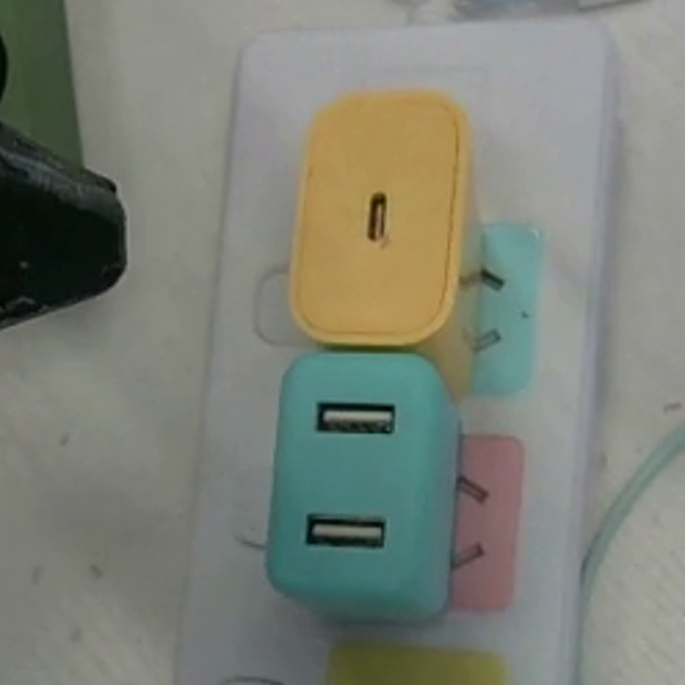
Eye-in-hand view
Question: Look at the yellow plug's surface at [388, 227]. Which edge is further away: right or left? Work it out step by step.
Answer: Normal (right, down, forward): x=-0.19, y=-0.31, z=-0.93
Result: The left edge.

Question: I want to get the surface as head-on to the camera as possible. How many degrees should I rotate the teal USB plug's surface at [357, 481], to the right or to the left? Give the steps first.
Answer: Normal (right, down, forward): x=-0.19, y=-0.31, z=-0.93
Result: Turn it 10 deg to the right.

